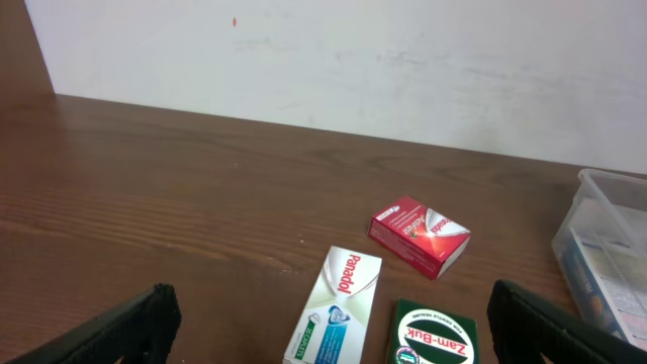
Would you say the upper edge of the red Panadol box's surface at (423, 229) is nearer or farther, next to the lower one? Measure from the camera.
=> Farther
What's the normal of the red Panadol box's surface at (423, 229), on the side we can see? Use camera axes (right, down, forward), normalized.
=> x=0.09, y=-0.83, z=-0.55
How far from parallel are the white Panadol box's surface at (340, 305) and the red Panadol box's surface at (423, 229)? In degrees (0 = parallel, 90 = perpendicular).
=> 2°
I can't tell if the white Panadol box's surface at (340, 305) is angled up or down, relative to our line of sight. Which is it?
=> Up
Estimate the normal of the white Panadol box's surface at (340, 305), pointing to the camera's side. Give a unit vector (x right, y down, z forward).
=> x=0.09, y=-0.85, z=-0.53
